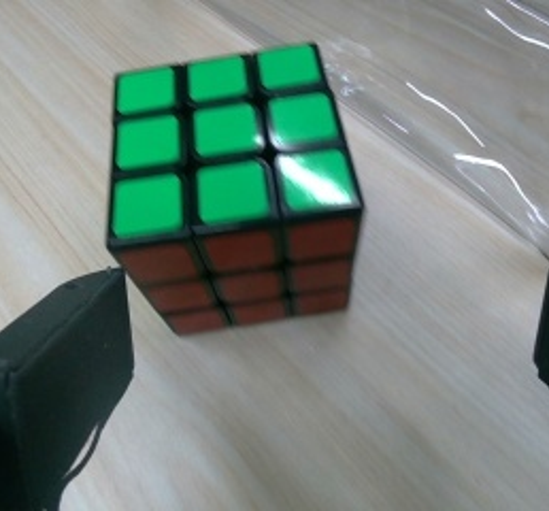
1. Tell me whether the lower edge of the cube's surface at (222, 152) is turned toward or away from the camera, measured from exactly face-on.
Toward.
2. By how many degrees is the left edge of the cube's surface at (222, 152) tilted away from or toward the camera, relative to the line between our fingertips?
Away by 4°.
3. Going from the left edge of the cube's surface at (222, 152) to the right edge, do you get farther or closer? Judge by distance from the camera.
Closer.
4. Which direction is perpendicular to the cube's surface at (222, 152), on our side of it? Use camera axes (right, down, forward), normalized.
[-0.09, -0.48, -0.87]
